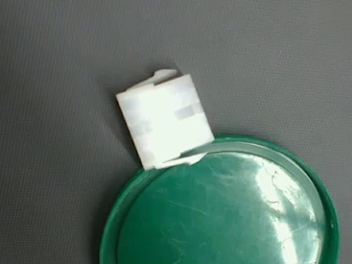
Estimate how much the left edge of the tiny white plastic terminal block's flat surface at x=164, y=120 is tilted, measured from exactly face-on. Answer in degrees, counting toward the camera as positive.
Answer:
3
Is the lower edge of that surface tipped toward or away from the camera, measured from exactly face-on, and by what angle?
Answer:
8° away
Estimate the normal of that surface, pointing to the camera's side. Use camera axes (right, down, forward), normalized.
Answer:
(0.07, 0.15, -0.99)
